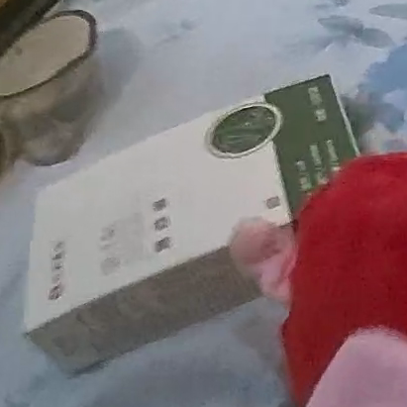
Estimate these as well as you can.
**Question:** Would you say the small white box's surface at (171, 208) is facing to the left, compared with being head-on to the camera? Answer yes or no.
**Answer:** yes

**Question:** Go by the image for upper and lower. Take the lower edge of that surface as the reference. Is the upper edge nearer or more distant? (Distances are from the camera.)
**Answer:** more distant

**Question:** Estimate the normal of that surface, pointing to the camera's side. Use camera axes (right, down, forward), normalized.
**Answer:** (-0.37, -0.64, -0.67)

